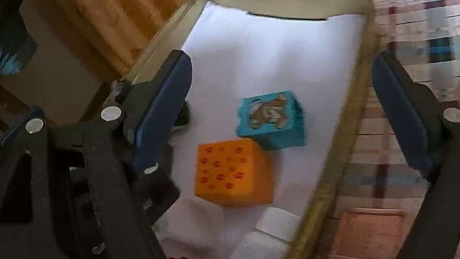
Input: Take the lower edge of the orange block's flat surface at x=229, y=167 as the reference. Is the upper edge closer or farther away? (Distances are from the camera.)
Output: farther away
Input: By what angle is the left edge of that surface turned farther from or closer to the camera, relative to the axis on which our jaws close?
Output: farther from the camera by 18 degrees
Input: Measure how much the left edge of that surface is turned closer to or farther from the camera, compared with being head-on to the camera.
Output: farther from the camera by 27 degrees
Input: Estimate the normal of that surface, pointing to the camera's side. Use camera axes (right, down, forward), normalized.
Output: [-0.42, -0.40, -0.81]
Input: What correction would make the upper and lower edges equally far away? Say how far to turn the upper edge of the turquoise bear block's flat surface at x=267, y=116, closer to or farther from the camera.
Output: turn it closer to the camera by 27 degrees
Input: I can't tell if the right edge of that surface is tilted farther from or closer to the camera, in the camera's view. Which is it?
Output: closer to the camera
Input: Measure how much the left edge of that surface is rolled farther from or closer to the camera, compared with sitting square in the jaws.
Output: farther from the camera by 20 degrees
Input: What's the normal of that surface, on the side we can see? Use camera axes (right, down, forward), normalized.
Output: [-0.45, -0.40, -0.80]
